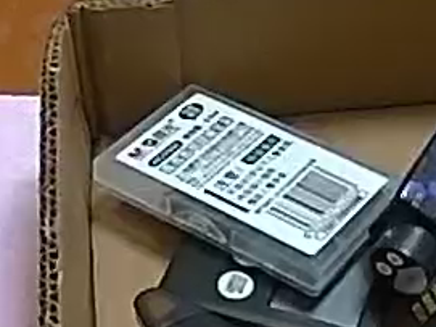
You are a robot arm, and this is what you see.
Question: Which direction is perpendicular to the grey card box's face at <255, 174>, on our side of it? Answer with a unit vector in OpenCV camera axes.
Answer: (-0.01, -0.77, -0.64)

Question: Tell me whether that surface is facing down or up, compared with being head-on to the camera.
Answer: Up.

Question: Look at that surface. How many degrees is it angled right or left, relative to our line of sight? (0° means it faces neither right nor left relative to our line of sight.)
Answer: 1° right.

